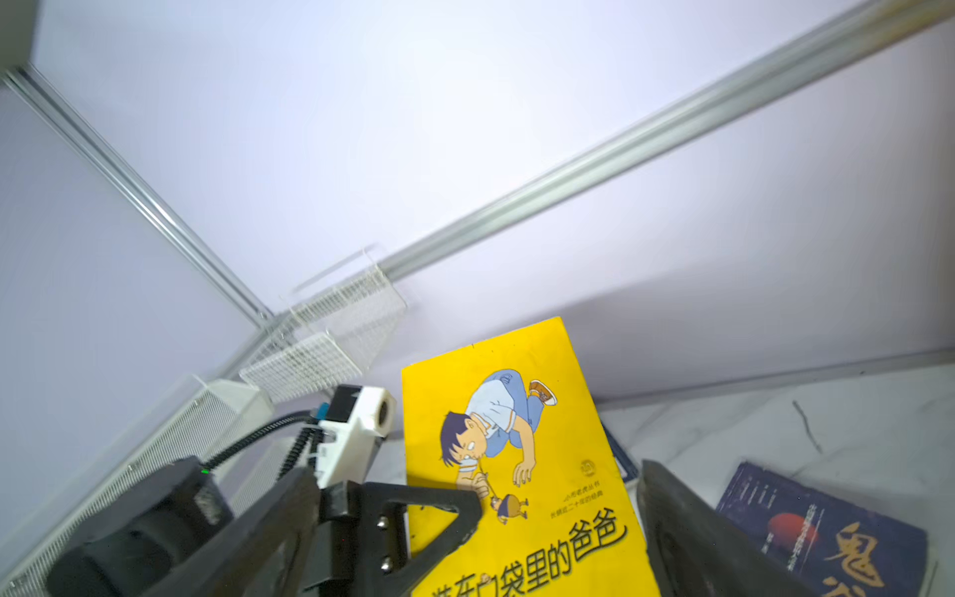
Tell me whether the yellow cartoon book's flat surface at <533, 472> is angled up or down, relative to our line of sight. Up
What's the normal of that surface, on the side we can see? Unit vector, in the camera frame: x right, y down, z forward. [-0.21, -0.59, -0.78]
